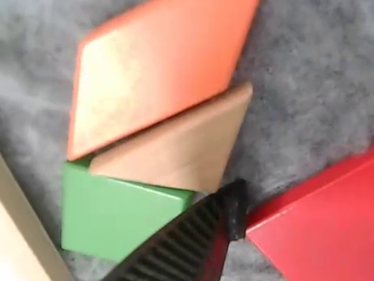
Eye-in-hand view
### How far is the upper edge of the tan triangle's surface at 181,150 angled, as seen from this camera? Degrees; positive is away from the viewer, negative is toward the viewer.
-36

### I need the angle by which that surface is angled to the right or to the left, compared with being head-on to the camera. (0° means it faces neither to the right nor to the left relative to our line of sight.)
9 degrees left

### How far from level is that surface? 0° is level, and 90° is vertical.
5 degrees

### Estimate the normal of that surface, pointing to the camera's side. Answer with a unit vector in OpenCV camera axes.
[-0.12, 0.56, -0.82]

